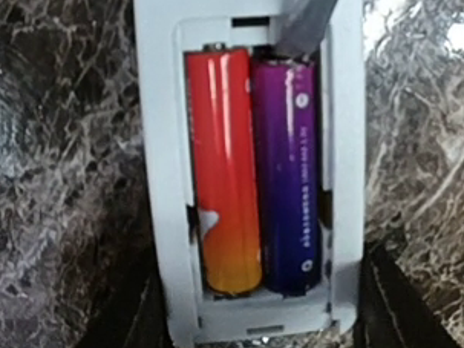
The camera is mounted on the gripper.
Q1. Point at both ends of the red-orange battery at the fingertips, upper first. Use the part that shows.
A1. (216,46) and (235,294)

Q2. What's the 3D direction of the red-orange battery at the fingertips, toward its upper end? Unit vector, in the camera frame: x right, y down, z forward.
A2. x=-0.06, y=-0.92, z=-0.40

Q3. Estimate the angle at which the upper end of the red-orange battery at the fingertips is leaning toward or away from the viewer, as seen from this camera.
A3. toward by 24°

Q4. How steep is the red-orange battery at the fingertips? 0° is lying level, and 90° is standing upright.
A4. 3°

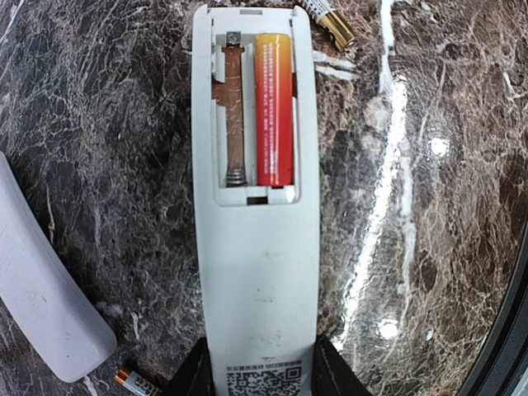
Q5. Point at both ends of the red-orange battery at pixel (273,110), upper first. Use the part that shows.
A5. (271,34) and (274,186)

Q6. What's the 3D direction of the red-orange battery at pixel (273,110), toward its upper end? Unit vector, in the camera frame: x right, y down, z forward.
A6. x=-0.01, y=-0.98, z=-0.18

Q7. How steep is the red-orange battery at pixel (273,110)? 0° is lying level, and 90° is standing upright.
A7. 7°

